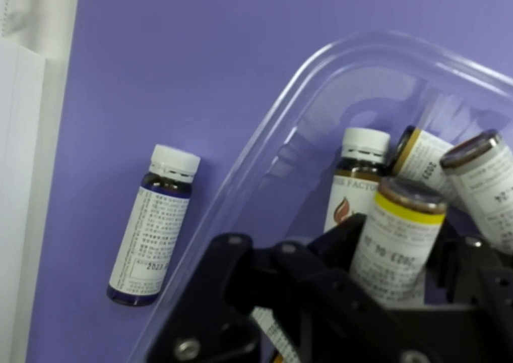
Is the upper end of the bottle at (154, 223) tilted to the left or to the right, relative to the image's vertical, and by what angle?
To the right by 18°
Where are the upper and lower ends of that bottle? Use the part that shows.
(178, 149) and (128, 305)
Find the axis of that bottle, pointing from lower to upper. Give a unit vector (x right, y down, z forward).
(0.29, -0.96, -0.03)
